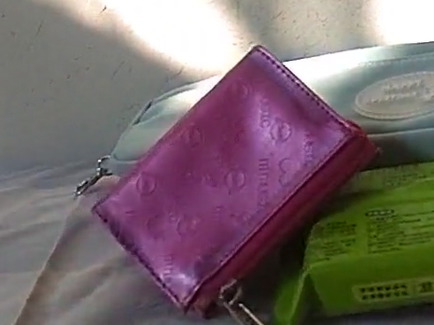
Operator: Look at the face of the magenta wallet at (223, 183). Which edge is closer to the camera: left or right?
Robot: Right.
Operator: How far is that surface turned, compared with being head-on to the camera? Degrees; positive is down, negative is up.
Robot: -17
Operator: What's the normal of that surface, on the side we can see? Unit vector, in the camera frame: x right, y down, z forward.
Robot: (-0.27, -0.30, -0.91)
